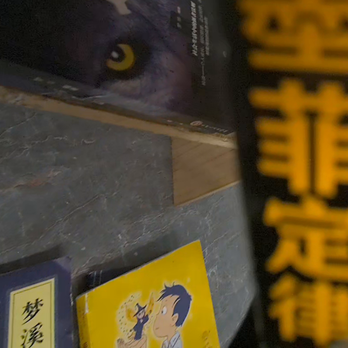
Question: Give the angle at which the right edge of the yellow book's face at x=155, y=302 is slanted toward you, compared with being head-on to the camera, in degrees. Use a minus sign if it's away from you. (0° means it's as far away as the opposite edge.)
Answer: -35

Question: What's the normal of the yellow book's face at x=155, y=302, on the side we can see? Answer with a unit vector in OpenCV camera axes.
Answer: [0.60, -0.23, -0.77]

